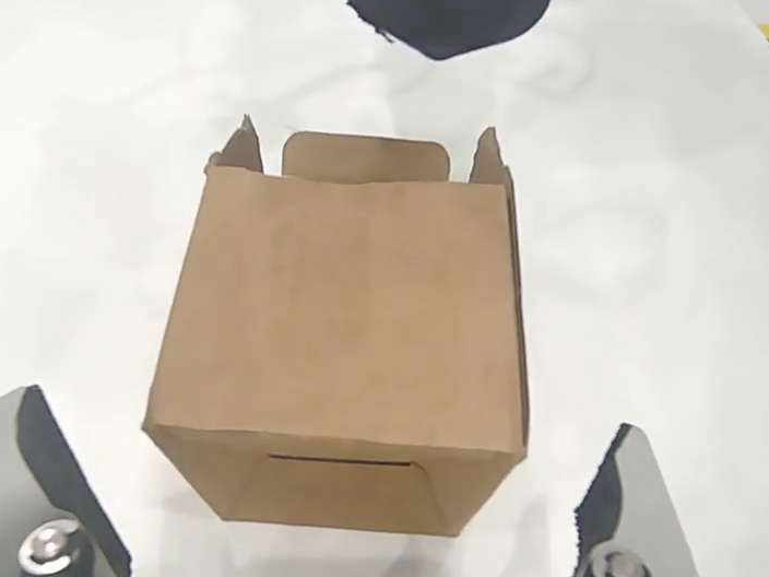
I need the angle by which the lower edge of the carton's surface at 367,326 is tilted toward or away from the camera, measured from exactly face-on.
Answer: Toward by 36°.
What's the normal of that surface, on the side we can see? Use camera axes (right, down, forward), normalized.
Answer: x=0.01, y=-0.65, z=-0.76
